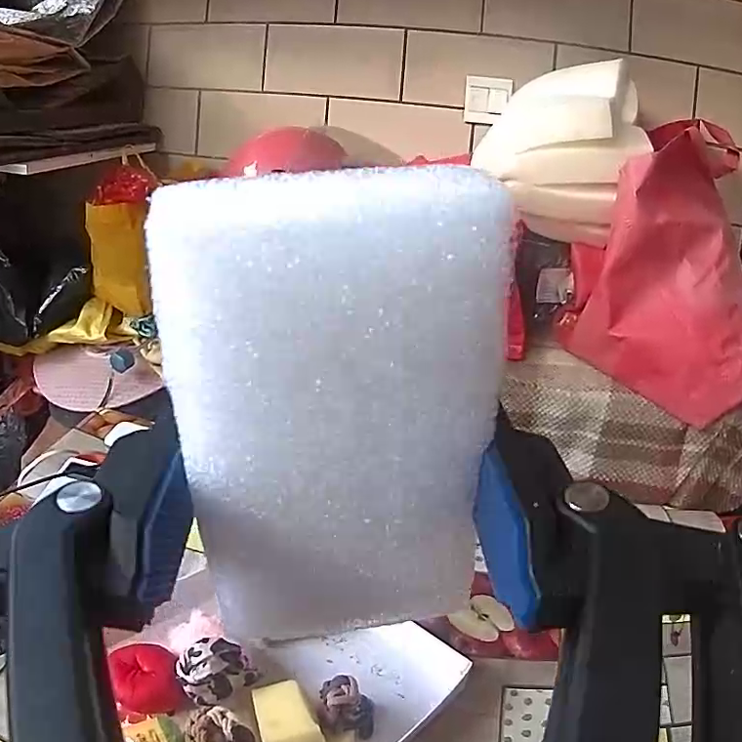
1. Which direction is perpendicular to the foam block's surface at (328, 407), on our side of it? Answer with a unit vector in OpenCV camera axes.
x=0.17, y=0.49, z=-0.86
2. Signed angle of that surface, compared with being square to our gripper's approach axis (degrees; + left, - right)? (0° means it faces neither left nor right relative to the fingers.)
-6
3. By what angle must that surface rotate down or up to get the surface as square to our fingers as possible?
Turn it up by 1 degree.
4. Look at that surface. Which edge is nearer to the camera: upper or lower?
Upper.
